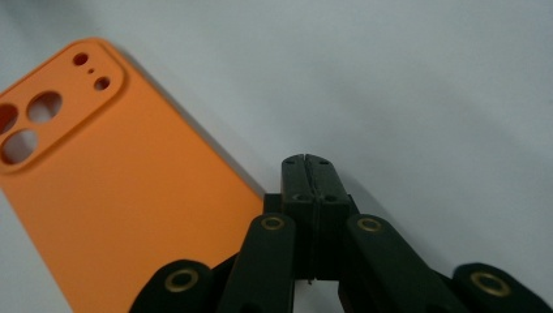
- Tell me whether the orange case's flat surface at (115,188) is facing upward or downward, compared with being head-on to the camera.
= up
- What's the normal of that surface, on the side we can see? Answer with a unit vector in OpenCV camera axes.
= (-0.06, -0.27, -0.96)
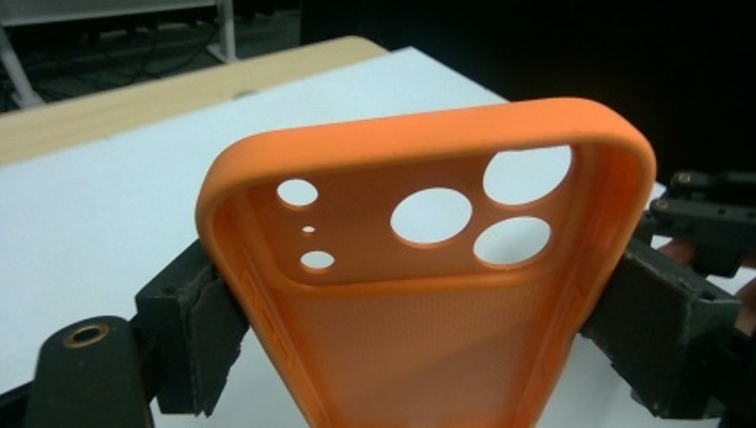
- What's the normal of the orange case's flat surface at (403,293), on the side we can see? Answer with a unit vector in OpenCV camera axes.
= (0.01, 0.58, -0.82)
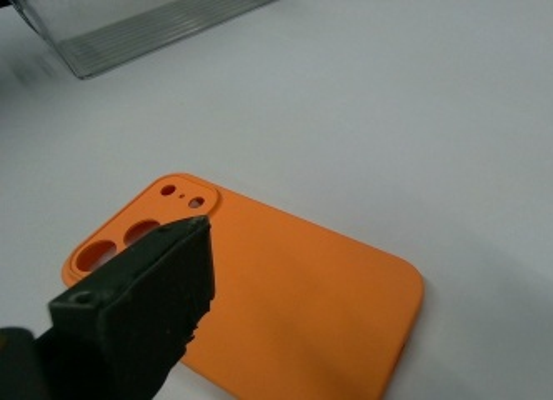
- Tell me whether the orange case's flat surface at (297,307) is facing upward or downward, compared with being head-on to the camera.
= up
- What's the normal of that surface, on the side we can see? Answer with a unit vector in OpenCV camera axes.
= (-0.24, -0.66, -0.72)
